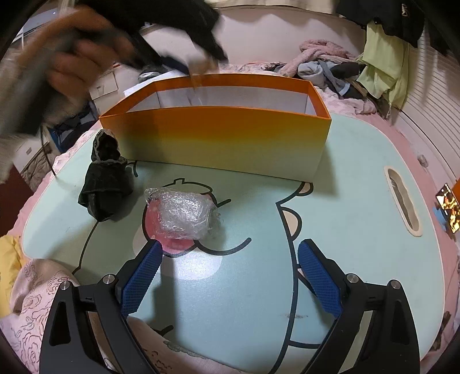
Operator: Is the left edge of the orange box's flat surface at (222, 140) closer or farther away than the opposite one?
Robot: Farther away.
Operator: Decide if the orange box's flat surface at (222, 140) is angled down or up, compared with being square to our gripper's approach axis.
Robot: Down.
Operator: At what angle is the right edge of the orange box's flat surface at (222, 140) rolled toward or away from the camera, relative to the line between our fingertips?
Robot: 14° toward.
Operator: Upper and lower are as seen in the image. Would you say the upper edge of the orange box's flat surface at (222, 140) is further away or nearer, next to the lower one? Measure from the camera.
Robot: Nearer.
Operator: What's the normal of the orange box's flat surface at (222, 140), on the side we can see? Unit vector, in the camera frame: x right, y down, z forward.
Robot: x=-0.24, y=0.74, z=-0.62
